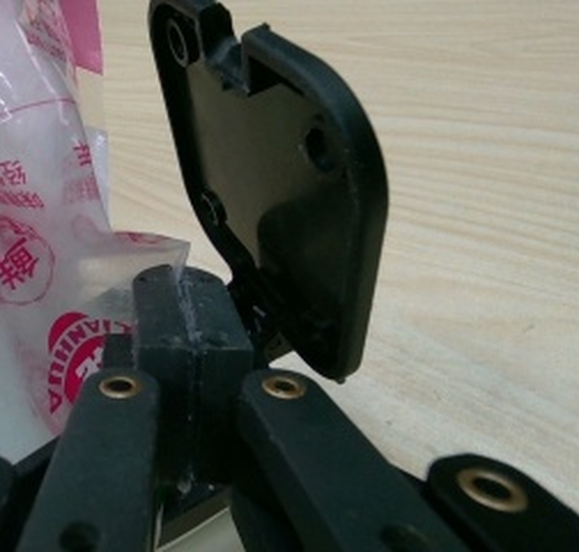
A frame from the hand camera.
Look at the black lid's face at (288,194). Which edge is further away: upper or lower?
the lower edge
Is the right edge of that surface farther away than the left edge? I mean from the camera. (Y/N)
N
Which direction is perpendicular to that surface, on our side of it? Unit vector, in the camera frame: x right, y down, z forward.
(-0.84, 0.44, -0.31)
